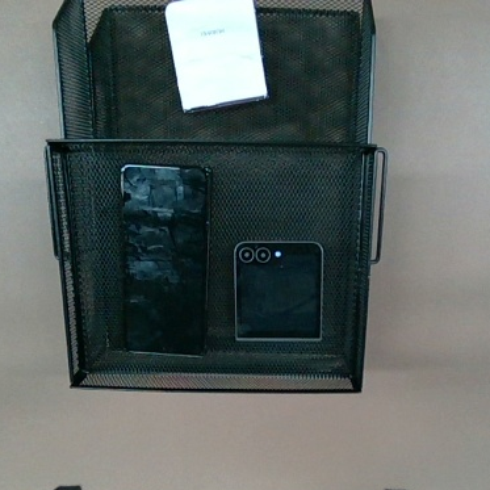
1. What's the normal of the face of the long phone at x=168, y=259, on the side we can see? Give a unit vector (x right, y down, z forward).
x=-0.08, y=0.12, z=-0.99
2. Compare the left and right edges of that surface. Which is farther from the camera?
Left
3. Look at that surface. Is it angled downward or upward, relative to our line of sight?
Down
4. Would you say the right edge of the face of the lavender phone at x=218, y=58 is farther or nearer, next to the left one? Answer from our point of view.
Nearer
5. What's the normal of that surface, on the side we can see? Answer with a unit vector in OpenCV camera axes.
x=-0.10, y=0.12, z=-0.99
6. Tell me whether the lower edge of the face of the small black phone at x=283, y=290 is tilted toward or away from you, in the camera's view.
Away
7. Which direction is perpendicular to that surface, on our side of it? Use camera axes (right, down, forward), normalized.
x=-0.07, y=0.10, z=-0.99
